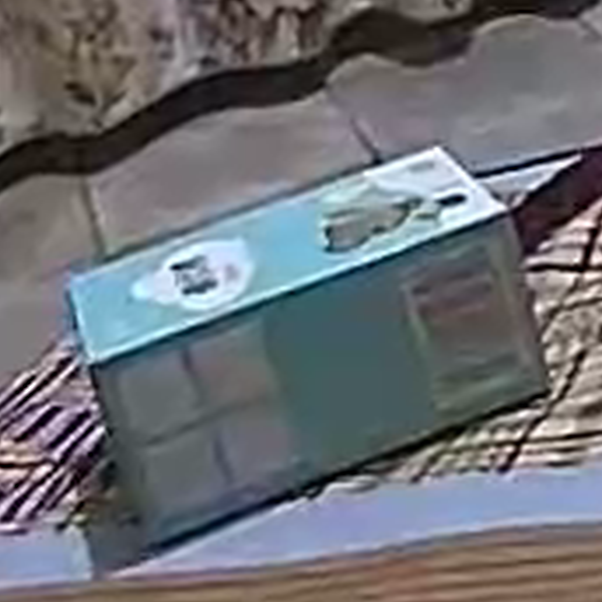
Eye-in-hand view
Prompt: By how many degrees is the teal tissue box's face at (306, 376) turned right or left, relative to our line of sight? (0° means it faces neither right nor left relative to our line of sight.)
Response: 9° right

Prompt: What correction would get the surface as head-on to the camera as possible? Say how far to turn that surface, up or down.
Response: Turn it 13° up

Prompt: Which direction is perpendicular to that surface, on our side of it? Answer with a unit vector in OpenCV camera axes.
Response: (0.15, 0.19, -0.97)

